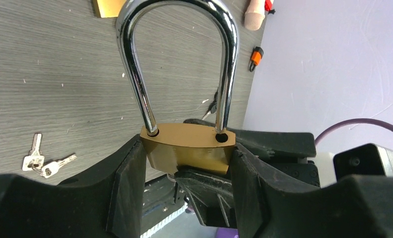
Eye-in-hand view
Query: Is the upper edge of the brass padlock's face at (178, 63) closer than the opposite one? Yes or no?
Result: Yes.
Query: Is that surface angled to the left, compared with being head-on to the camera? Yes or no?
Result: No.
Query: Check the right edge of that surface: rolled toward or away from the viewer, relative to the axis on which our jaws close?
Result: Away from the viewer.
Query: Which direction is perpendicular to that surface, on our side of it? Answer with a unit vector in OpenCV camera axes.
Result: (0.82, 0.26, -0.52)
